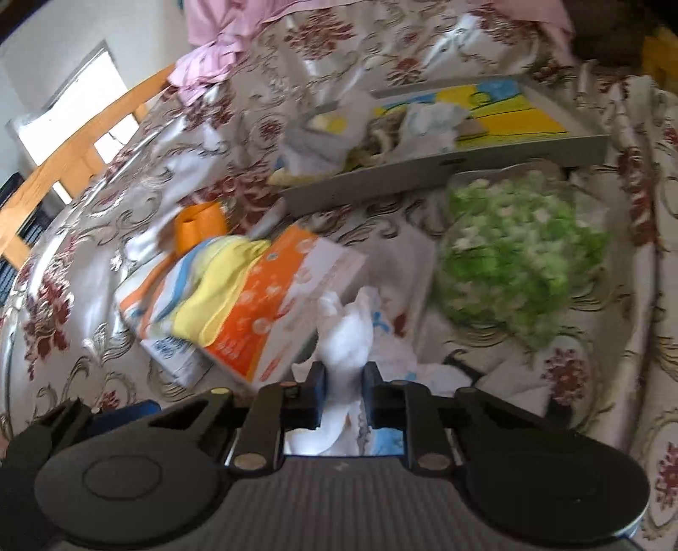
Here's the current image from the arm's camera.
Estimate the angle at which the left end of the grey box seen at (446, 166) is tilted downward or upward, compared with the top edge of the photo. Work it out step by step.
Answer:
Ends: left (285, 210); right (607, 143)
Result: downward by 12°
